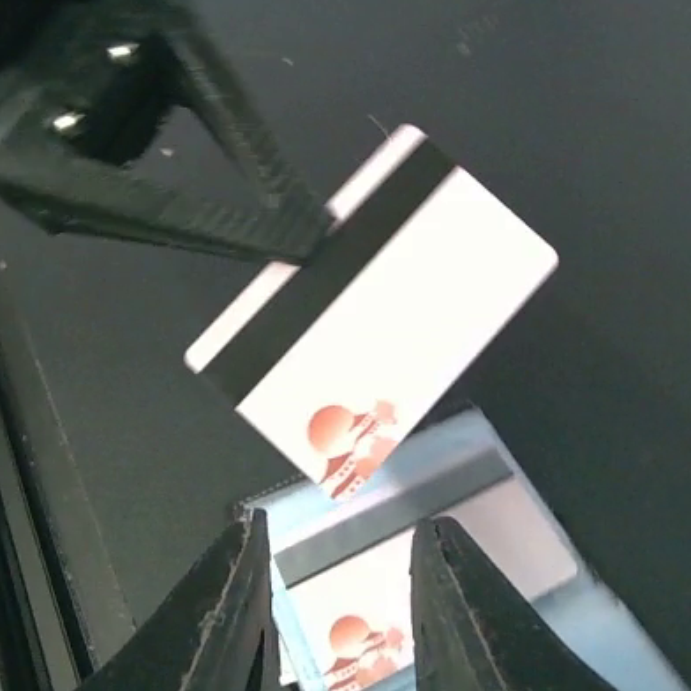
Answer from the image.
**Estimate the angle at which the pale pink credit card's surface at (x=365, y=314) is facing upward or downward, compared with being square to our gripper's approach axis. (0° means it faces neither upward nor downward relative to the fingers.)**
upward by 35 degrees

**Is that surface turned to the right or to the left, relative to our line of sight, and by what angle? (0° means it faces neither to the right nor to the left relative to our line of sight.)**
to the right by 5 degrees

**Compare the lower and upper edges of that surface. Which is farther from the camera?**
the upper edge

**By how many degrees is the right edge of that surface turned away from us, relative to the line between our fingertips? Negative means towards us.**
3

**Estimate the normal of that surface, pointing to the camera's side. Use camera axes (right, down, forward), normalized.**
(0.06, -0.11, -0.99)

